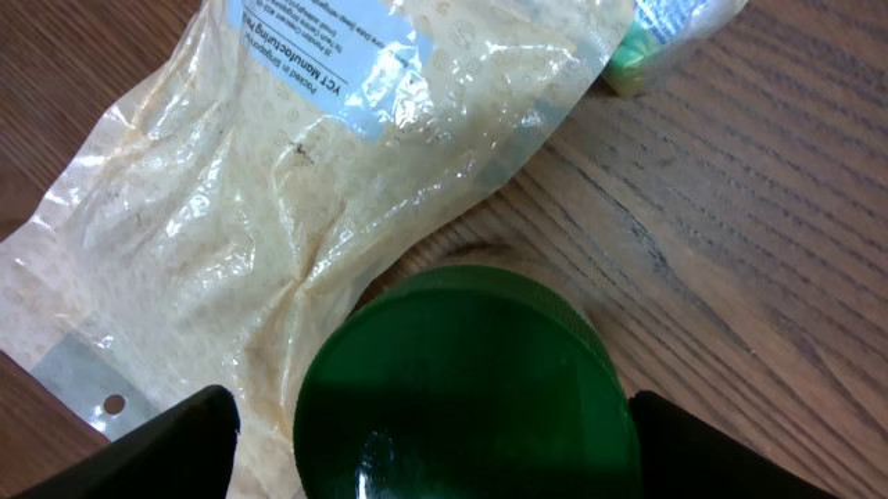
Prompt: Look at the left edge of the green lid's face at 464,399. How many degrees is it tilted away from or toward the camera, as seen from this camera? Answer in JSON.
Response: {"direction": "away", "degrees": 8}

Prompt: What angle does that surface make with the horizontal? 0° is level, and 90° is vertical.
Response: 1 deg

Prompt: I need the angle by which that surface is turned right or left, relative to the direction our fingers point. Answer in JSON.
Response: {"direction": "left", "degrees": 10}

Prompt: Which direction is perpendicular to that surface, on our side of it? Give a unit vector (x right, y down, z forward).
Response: x=-0.17, y=0.06, z=-0.98

